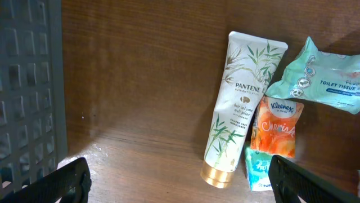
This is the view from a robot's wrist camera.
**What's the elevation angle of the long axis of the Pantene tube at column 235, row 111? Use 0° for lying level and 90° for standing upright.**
7 degrees

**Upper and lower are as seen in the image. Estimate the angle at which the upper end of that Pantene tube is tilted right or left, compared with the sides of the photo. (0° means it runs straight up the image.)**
18 degrees right

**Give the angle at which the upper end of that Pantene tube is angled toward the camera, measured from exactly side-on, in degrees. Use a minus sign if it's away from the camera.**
8

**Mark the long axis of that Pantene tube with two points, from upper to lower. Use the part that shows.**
column 259, row 36 and column 211, row 184

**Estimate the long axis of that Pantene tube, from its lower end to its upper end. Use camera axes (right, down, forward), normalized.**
[0.26, -0.95, -0.15]

